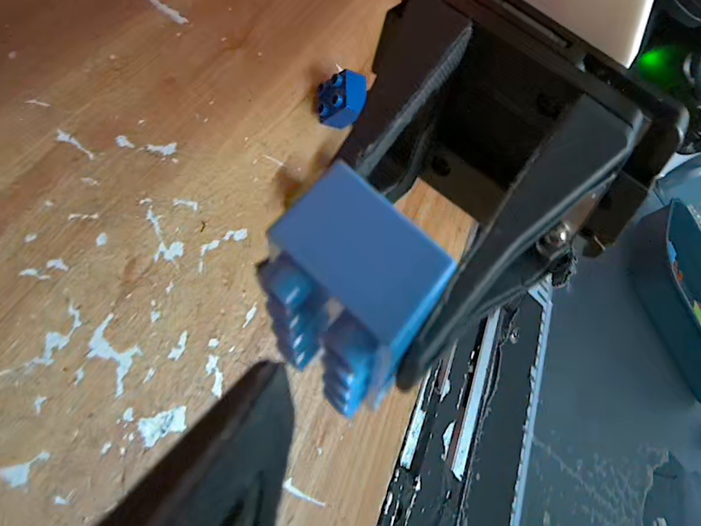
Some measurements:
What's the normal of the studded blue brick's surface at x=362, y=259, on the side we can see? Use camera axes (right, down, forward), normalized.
(-0.07, -0.18, -0.98)
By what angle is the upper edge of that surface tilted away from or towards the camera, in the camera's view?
11 degrees away from the camera
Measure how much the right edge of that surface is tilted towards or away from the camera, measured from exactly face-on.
3 degrees towards the camera
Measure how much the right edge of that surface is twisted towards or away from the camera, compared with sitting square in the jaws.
9 degrees away from the camera
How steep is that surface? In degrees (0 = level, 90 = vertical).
44 degrees
